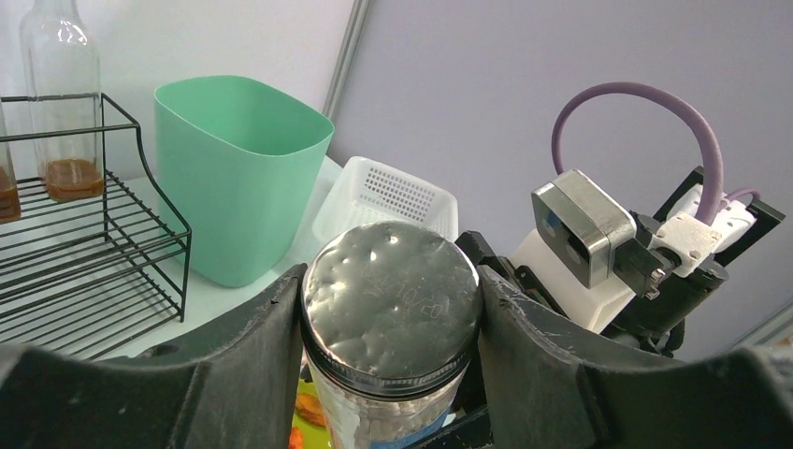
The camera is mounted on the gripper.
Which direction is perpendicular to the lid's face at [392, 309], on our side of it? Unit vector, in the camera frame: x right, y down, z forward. x=0.04, y=-0.63, z=-0.78
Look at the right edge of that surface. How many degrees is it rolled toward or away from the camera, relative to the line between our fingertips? 3° away from the camera
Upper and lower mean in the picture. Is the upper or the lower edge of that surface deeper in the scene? The upper edge
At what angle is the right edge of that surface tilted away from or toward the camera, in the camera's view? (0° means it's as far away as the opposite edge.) 2° away from the camera
